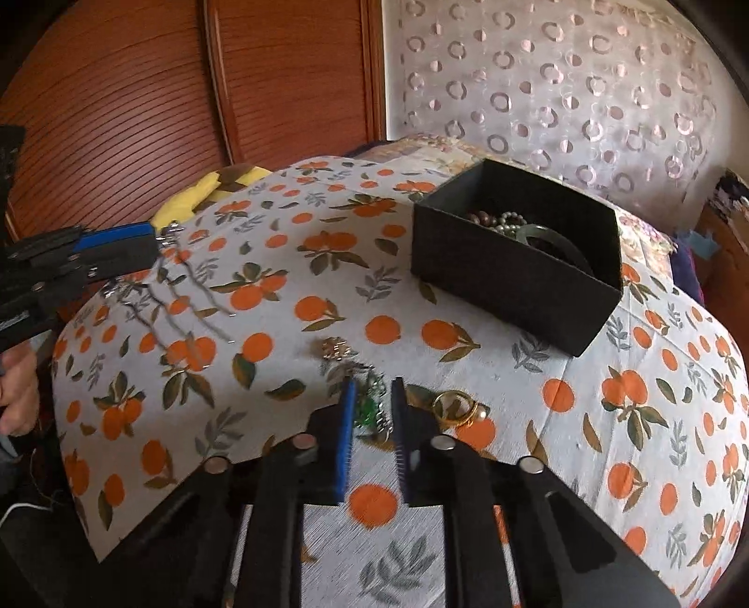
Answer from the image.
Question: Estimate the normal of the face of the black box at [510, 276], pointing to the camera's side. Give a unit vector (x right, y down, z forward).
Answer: (-0.61, 0.60, -0.51)

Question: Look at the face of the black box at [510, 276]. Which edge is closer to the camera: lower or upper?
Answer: Upper.

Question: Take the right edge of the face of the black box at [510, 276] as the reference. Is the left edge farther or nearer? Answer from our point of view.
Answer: Farther.

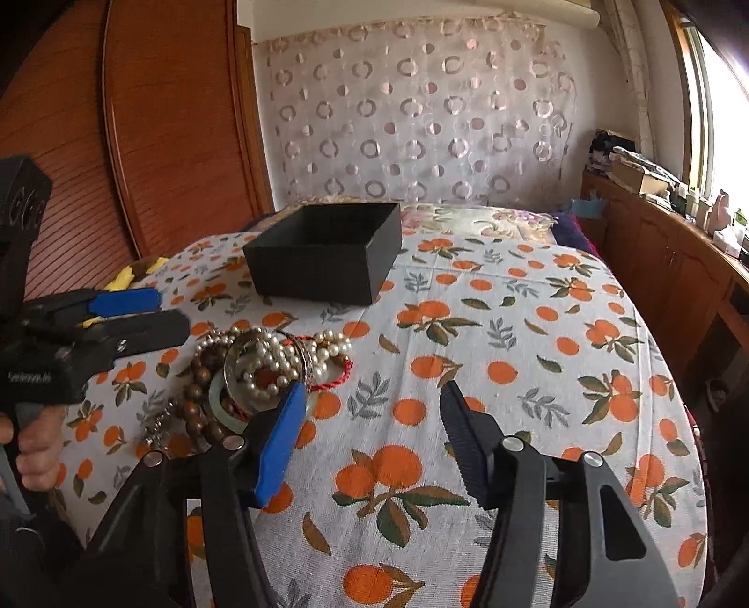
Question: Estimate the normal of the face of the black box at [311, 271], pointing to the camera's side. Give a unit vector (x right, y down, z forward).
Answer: (-0.28, 0.58, -0.76)

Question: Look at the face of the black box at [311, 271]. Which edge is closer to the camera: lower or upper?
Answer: Upper.

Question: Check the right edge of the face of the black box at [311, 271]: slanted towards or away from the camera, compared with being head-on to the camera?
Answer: Towards.

